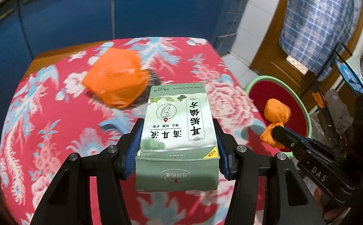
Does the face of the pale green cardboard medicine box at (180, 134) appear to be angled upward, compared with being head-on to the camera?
Yes
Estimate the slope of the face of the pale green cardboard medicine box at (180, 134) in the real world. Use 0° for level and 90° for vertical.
17 degrees
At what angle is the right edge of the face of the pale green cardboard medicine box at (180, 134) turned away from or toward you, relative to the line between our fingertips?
6 degrees toward
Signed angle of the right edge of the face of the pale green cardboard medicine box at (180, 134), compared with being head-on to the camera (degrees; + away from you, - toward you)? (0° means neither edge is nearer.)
-6
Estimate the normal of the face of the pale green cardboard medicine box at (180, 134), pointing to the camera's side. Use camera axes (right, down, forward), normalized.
x=-0.09, y=-0.67, z=-0.74
